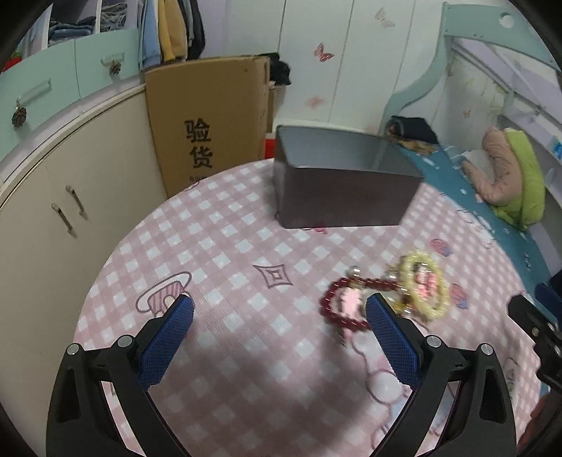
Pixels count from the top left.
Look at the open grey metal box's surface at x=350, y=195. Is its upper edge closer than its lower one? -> yes
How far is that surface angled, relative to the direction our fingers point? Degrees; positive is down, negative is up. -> 34
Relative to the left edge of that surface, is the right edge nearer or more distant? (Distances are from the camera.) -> more distant
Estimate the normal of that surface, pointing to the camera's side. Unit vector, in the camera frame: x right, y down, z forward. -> x=0.11, y=0.73, z=-0.67
